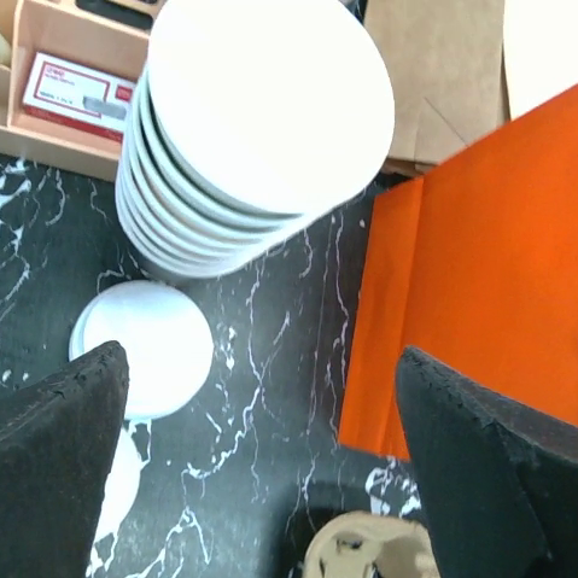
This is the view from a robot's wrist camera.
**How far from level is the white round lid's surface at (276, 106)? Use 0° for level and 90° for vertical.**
2 deg

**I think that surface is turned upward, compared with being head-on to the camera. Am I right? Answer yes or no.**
Yes

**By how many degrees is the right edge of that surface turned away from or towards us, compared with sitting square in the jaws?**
Away from us by 19 deg

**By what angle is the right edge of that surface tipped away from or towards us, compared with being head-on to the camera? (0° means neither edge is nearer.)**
Away from us by 23 deg

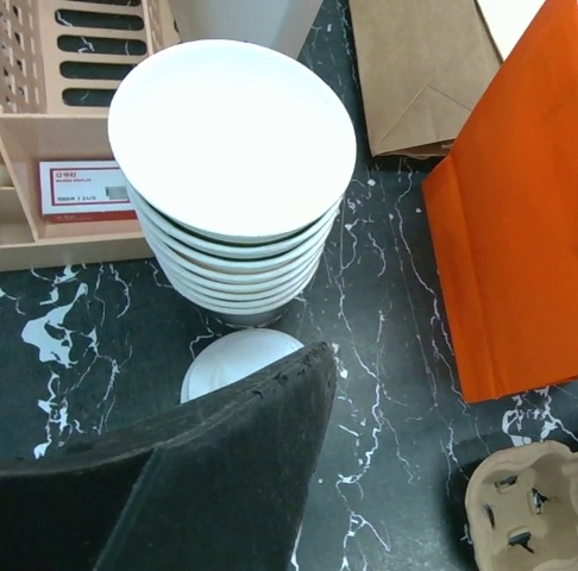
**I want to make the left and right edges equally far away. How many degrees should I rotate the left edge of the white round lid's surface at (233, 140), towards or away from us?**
Turn it away from us by 1 deg

